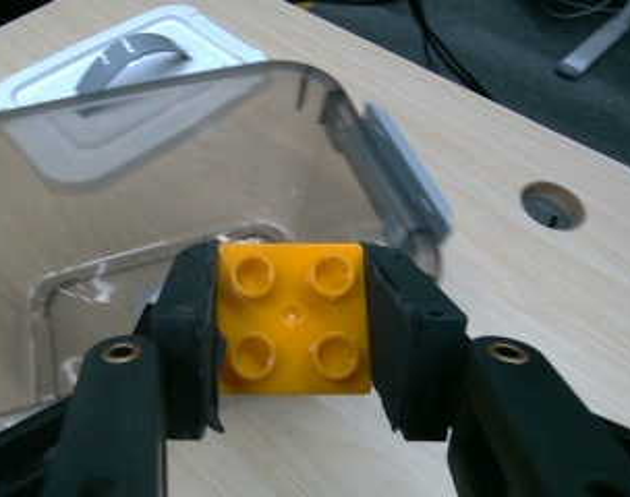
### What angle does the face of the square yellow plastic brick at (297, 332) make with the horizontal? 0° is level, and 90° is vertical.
20 degrees.

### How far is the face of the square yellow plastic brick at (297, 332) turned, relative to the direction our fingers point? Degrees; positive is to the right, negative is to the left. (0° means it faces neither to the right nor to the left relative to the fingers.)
-8

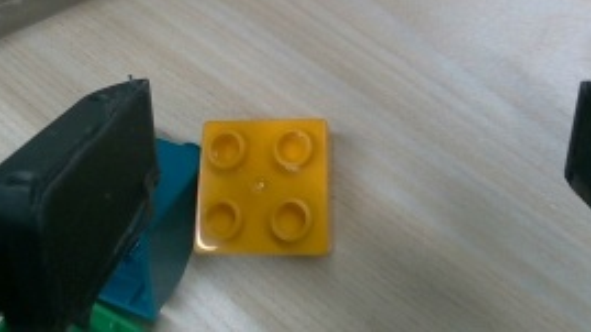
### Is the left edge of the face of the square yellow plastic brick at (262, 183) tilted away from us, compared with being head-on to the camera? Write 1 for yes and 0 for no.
1

